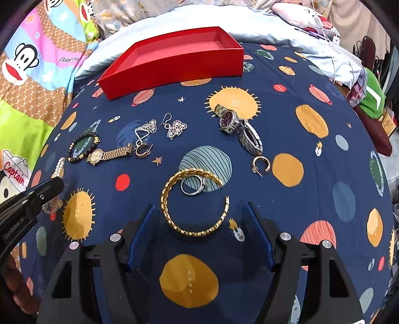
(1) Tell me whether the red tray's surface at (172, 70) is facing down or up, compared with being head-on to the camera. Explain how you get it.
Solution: Normal (right, down, forward): x=0.05, y=0.87, z=-0.48
Result: down
